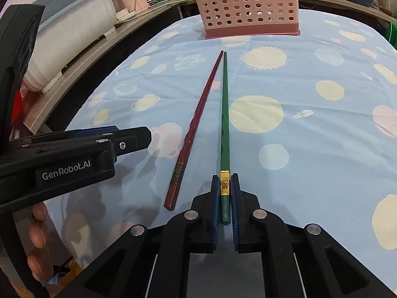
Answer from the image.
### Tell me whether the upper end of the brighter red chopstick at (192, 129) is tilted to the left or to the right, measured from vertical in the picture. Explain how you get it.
Ends: upper (222, 50); lower (168, 210)
Result: right

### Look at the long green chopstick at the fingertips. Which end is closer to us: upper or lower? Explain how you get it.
Ends: upper (225, 51); lower (225, 224)
Axis, lower to upper (right, down, forward): (0.09, -0.82, 0.56)
Result: lower

